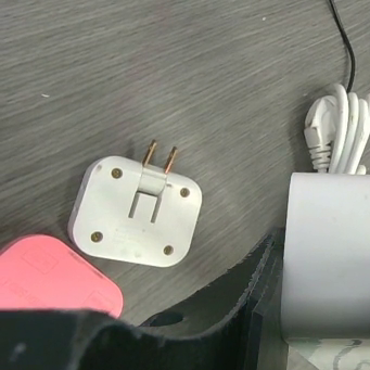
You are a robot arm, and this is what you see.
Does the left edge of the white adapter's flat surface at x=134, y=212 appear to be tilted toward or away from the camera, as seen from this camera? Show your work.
Normal (right, down, forward): x=0.37, y=-0.01, z=-0.93
Result: toward
